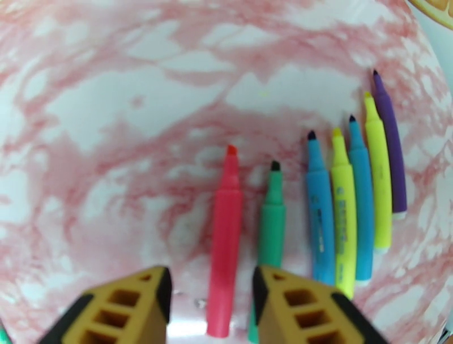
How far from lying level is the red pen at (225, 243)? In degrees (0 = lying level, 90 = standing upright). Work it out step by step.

Ends: lower (214, 337); upper (233, 145)
Axis, upper to lower (right, down, forward): [-0.08, 0.99, -0.15]
Up: [0.09, -0.10, -0.99]
Result: 2 degrees.

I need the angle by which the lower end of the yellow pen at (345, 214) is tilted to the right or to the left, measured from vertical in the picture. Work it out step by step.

Ends: lower (342, 299); upper (335, 128)
Result: Right by 2 degrees.

